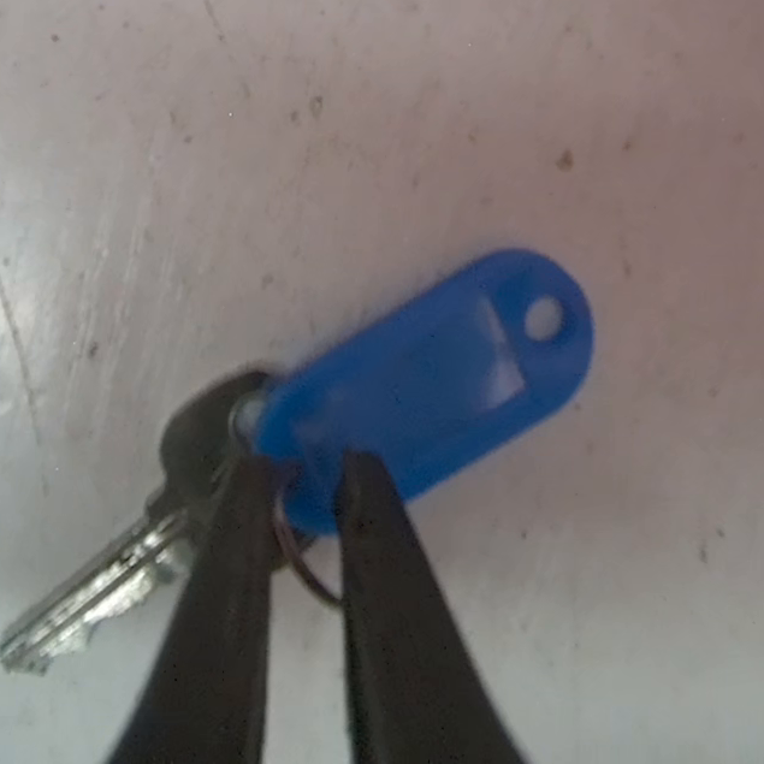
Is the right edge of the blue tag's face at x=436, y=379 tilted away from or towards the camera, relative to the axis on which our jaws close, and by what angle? away by 6 degrees
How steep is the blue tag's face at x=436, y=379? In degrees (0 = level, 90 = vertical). 8 degrees
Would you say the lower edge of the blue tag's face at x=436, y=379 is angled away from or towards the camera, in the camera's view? away
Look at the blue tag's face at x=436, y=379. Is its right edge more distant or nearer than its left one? more distant
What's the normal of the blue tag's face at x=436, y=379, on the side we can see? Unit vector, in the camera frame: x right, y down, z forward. [0.22, 0.33, -0.92]
